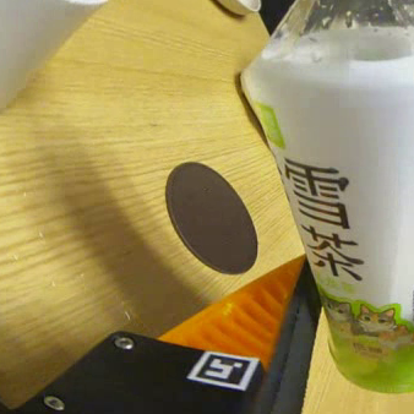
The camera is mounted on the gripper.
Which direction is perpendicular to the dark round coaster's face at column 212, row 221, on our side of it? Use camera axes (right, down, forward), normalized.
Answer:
[0.64, -0.38, -0.67]
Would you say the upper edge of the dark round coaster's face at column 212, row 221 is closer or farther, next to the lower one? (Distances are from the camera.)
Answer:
farther
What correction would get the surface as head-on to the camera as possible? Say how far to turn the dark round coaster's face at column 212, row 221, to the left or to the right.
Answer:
turn it to the left by 43°
